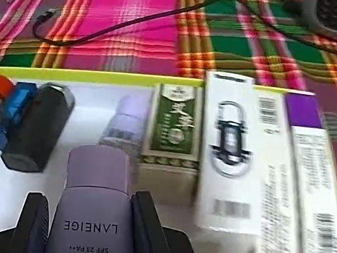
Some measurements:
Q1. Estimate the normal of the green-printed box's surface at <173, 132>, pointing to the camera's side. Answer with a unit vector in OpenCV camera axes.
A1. (0.03, -0.69, -0.72)

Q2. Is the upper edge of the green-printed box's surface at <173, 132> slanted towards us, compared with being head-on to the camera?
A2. No.

